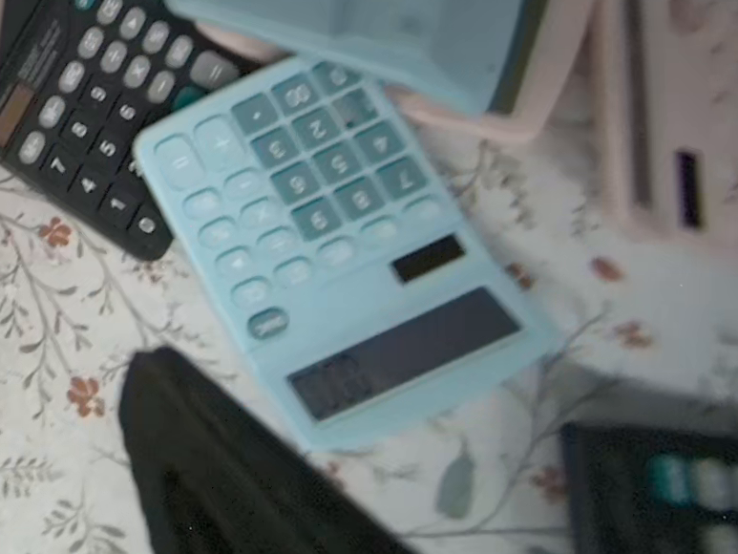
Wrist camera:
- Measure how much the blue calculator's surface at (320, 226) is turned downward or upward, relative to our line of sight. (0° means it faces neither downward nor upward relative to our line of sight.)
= 4 deg downward
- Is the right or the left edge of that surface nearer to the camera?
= the left edge
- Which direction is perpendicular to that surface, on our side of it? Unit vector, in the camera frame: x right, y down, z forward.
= (0.49, 0.10, -0.86)
